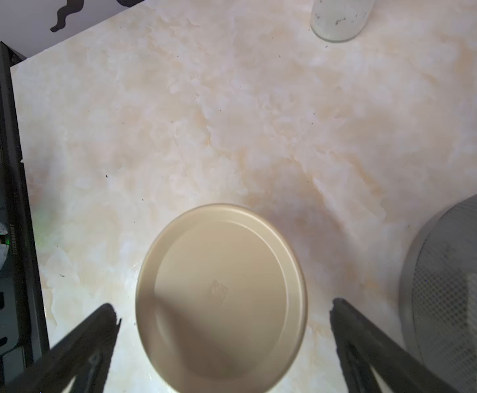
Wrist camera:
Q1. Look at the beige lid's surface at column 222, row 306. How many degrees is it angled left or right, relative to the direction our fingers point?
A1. 10° left

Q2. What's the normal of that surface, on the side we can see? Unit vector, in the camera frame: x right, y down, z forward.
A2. x=-0.07, y=-0.20, z=-0.98

